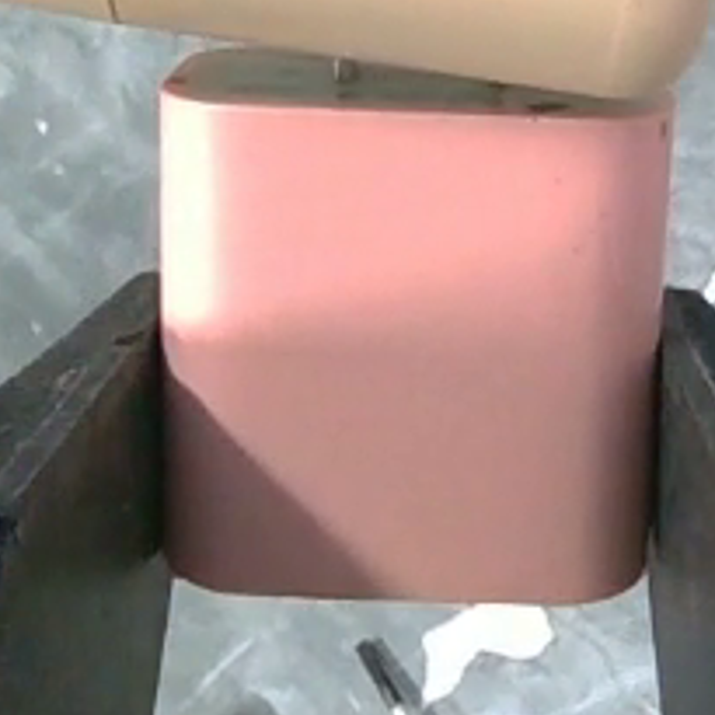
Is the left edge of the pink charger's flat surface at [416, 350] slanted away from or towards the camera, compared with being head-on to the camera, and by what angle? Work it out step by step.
Normal (right, down, forward): x=-0.10, y=0.29, z=-0.95
Result: away from the camera by 4°

